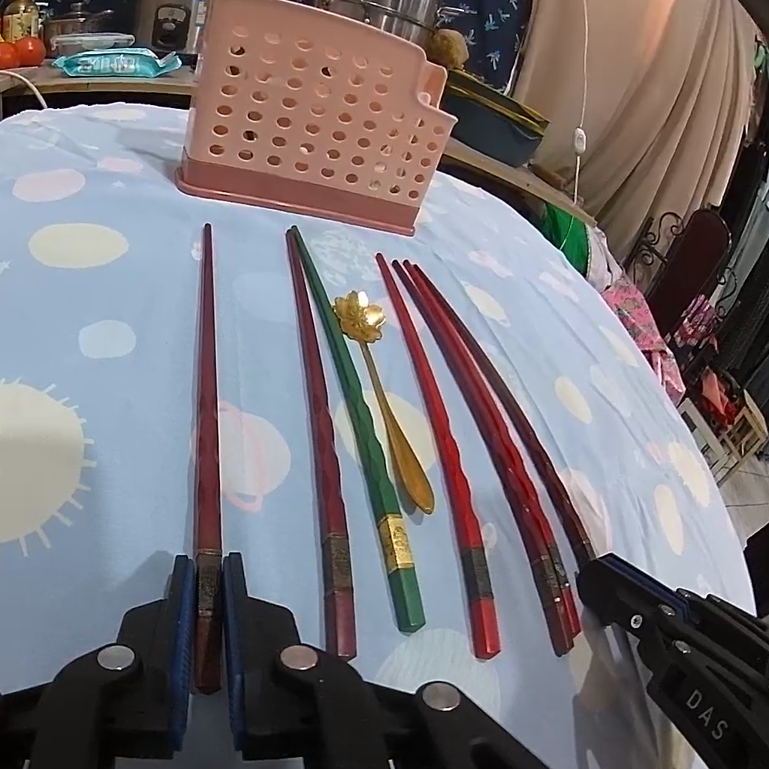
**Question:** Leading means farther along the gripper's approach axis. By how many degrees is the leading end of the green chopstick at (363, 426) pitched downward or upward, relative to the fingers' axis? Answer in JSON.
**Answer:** {"direction": "up", "degrees": 39}

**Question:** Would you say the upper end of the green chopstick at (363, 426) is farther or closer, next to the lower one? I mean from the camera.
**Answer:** Farther.

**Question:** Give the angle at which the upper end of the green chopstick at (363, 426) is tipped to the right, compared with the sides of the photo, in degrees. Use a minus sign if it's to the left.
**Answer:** -17

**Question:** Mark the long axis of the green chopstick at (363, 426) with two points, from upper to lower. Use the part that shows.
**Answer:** (292, 227) and (413, 631)

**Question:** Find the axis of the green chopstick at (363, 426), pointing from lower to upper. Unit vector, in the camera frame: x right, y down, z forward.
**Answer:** (-0.28, -0.72, 0.63)

